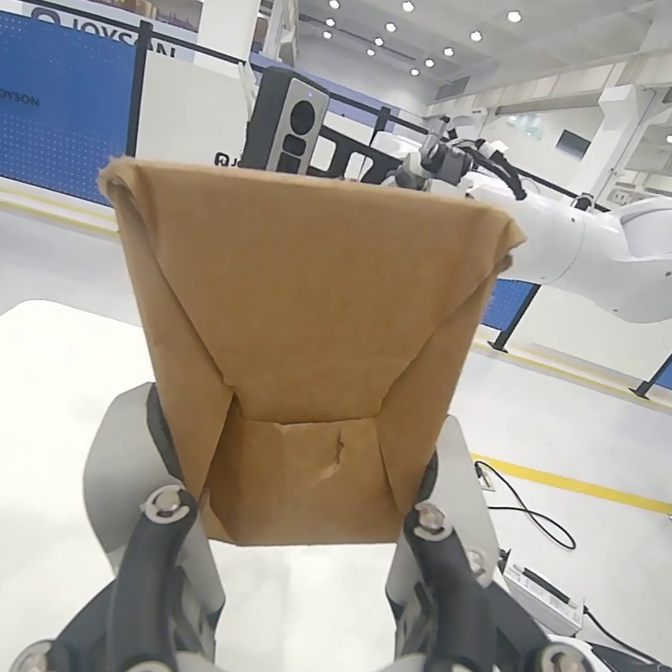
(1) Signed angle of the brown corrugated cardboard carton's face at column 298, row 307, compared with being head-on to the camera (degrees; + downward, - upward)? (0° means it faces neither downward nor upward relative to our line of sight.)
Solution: 21
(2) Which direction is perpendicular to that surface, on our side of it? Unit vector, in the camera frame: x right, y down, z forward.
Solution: [0.08, 0.42, -0.90]
